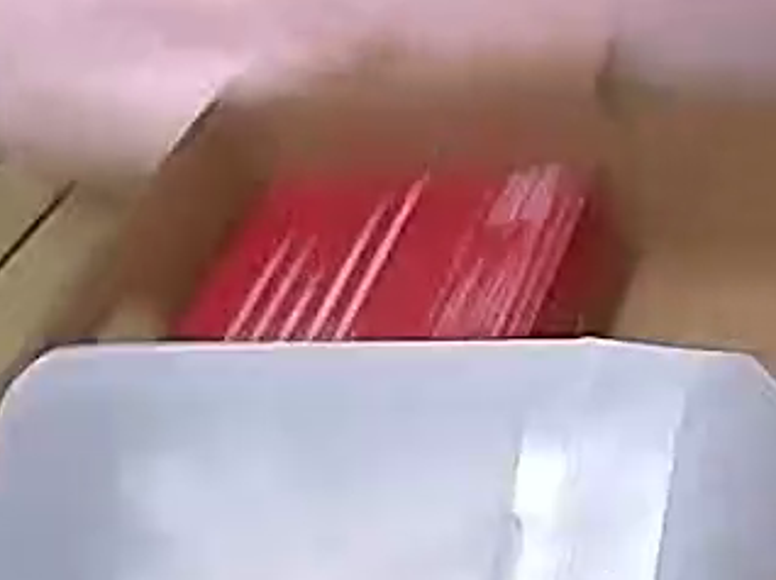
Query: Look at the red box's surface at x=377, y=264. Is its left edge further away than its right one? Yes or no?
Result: Yes
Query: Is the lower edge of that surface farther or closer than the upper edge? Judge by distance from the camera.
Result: Closer
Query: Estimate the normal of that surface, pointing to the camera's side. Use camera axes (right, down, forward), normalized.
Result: [-0.35, -0.71, -0.61]
